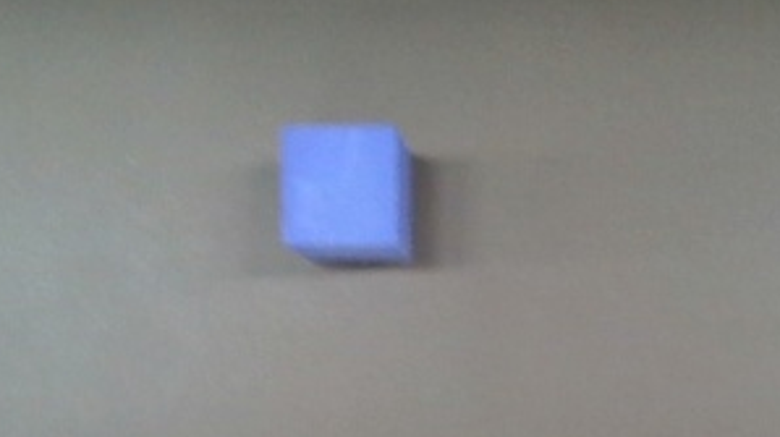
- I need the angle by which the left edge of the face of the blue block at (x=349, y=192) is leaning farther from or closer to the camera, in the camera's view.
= 8° farther from the camera
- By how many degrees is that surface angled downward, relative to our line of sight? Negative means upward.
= -7
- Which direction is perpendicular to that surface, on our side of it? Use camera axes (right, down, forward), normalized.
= x=-0.10, y=-0.10, z=-0.99
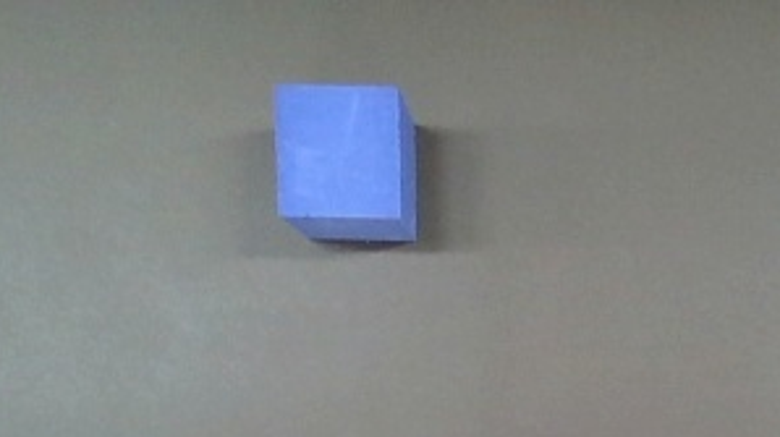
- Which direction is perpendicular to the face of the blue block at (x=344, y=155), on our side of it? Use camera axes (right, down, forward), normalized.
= x=-0.13, y=-0.13, z=-0.98
